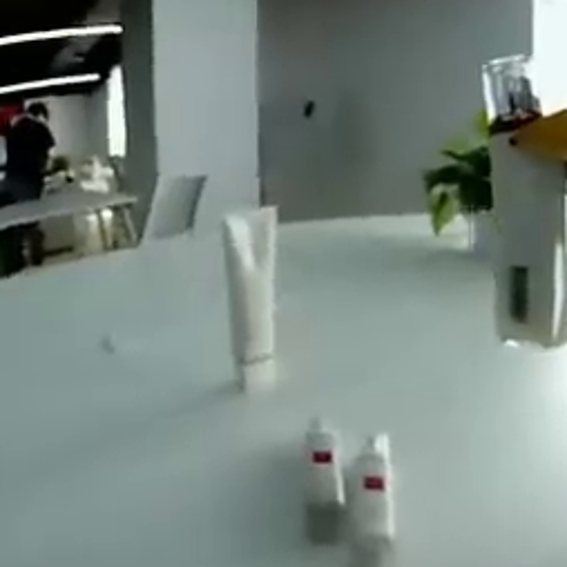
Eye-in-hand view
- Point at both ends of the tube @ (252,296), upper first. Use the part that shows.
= (249,206) and (256,387)
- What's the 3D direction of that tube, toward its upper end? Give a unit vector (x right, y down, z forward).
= x=-0.01, y=-0.96, z=-0.27
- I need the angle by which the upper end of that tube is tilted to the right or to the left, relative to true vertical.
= 0 deg
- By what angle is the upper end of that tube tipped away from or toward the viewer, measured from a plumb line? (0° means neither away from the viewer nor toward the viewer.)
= away from the viewer by 2 deg
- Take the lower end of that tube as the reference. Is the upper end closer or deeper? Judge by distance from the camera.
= closer
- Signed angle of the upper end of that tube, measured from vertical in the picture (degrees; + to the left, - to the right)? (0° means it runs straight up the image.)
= 2
